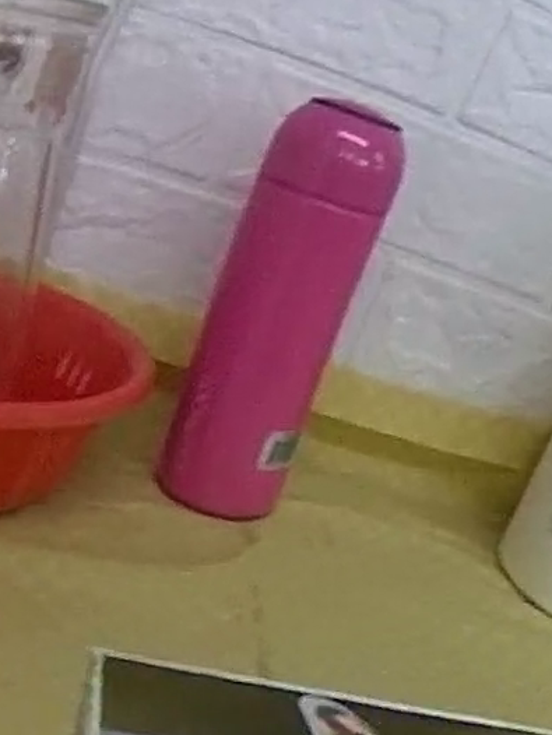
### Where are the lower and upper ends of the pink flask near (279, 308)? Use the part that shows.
(209, 517) and (360, 105)

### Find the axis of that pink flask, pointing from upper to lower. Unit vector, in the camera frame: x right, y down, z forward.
(-0.31, 0.92, 0.24)

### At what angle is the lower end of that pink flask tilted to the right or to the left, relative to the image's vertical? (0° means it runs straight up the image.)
left by 20°

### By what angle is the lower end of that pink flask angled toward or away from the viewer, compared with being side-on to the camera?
away by 11°

